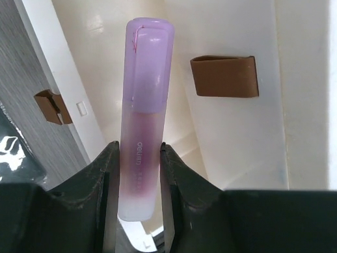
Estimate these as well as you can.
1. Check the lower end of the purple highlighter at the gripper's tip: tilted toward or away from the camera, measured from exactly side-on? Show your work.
Ends: lower (x=135, y=221); upper (x=151, y=18)
Axis, upper to lower (right, down, forward): (-0.11, 0.93, 0.36)
Result: Away from the camera.
